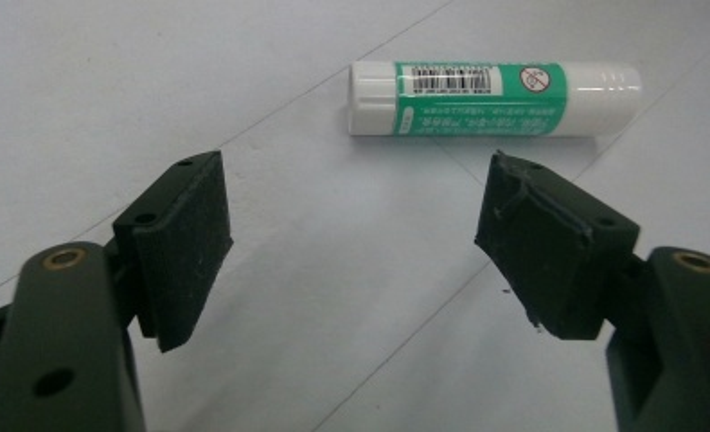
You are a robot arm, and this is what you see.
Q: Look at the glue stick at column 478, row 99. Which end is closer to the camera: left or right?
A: Left
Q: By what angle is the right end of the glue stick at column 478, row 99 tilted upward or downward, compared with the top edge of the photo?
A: Down by 2°
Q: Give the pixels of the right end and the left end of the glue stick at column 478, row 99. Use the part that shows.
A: column 638, row 104 and column 349, row 95
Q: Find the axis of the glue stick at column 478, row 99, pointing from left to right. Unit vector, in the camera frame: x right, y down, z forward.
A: x=1.00, y=0.02, z=0.09
